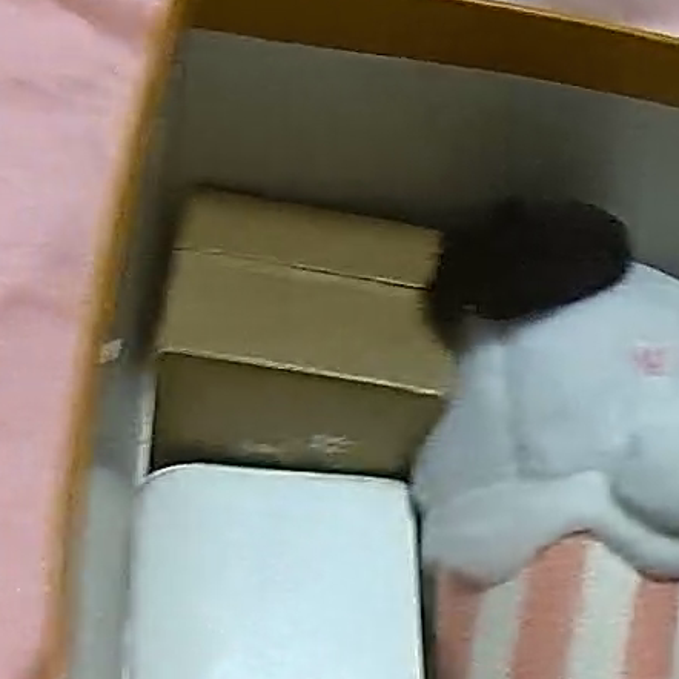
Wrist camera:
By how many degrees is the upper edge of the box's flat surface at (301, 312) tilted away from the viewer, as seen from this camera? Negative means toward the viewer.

33

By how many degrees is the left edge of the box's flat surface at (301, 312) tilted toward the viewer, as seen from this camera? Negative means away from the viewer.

9

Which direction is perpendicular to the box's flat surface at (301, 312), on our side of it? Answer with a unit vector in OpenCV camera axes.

(0.16, -0.52, -0.84)

